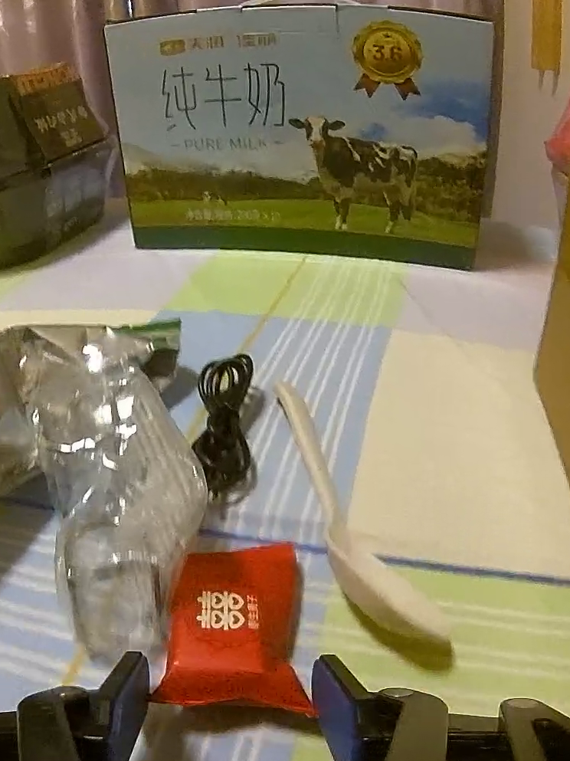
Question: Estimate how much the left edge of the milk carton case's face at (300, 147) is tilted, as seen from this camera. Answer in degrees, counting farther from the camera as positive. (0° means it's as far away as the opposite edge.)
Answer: 9

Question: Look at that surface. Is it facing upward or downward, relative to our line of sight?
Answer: down

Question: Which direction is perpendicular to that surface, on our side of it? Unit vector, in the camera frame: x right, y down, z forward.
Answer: x=-0.19, y=0.54, z=-0.82

